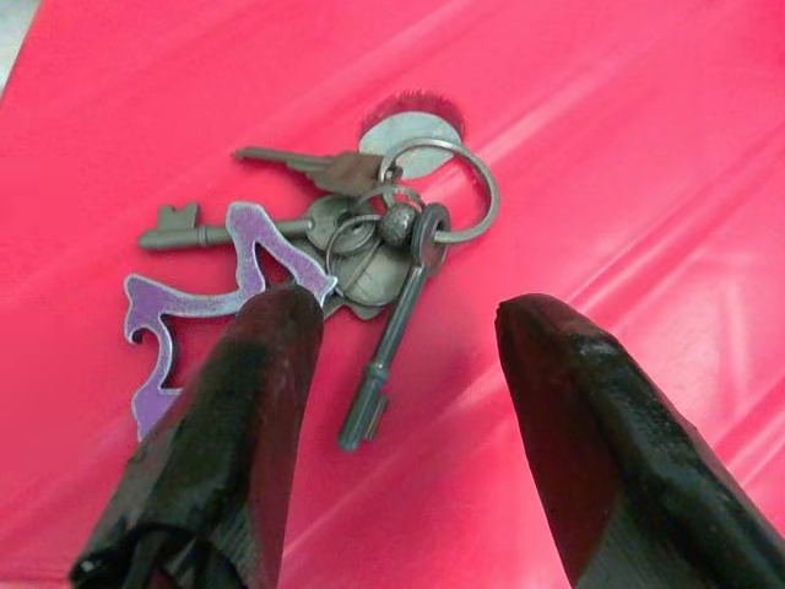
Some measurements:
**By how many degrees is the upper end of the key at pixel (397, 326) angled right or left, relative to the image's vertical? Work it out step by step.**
Ends: upper (443, 205); lower (348, 451)
Result: right by 21 deg

